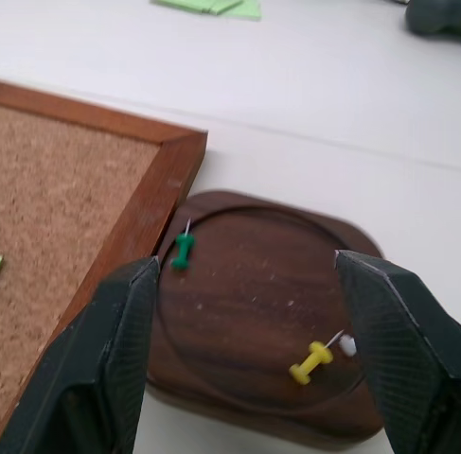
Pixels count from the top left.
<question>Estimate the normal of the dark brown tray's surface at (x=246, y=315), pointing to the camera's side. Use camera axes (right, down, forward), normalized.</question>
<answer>x=0.15, y=-0.64, z=-0.76</answer>
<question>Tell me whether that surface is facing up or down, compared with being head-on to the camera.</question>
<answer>up</answer>
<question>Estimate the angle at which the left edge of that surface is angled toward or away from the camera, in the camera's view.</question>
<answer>toward by 12°</answer>
